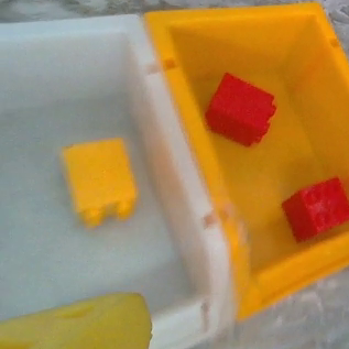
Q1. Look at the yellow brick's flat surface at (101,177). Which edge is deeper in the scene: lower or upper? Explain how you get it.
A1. Normal (right, down, forward): (0.12, -0.30, -0.95)
Result: upper

